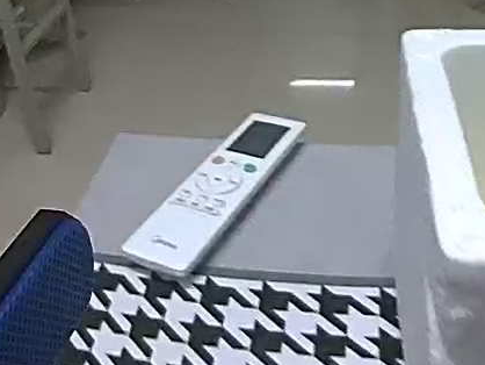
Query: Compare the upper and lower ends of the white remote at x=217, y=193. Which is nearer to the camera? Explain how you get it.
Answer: Ends: upper x=290, y=110; lower x=145, y=274
Axis, lower to upper (right, down, forward): x=0.46, y=-0.54, z=0.71
Result: the lower end
